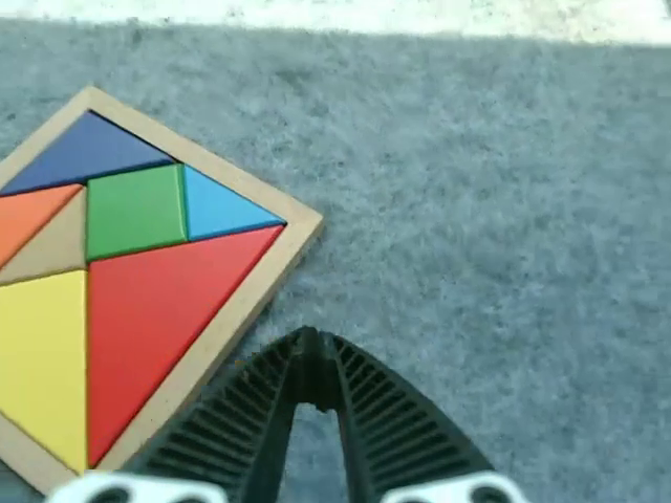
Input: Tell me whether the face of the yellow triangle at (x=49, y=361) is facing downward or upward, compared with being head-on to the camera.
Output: up
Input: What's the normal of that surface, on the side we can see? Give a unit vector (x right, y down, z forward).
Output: [-0.07, -0.43, -0.90]
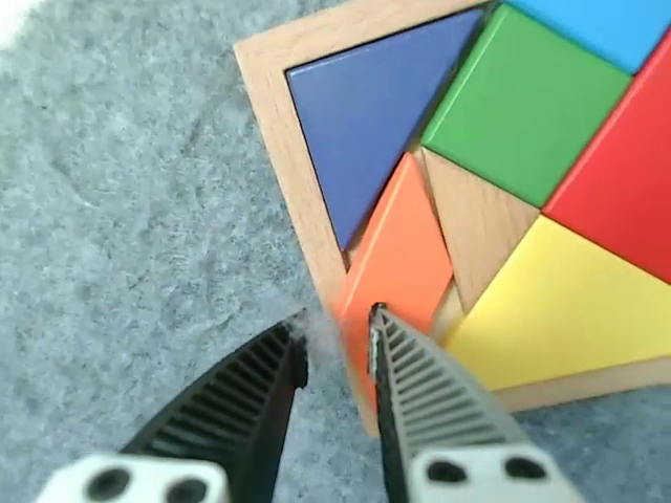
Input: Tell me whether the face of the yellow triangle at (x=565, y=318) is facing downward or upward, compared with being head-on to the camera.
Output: down
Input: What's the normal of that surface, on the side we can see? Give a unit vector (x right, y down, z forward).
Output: [-0.09, 0.33, -0.94]
